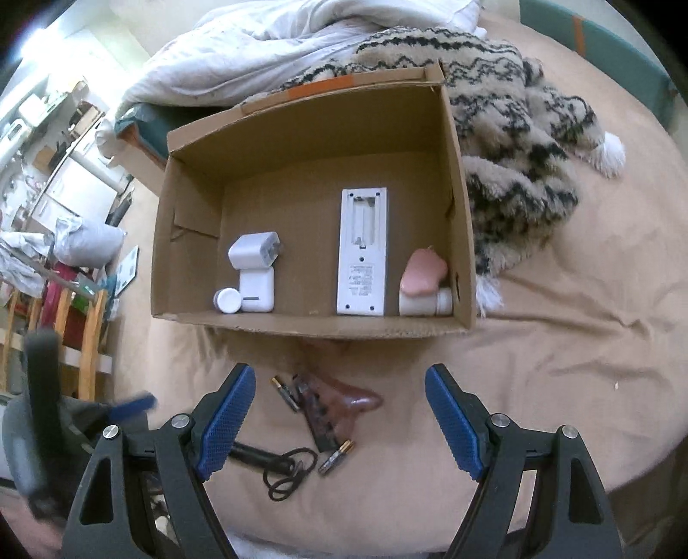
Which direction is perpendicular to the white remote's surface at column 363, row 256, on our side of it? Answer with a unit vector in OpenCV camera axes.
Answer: (-0.27, -0.07, -0.96)
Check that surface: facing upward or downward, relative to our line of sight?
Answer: upward
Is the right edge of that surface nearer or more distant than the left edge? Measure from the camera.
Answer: nearer
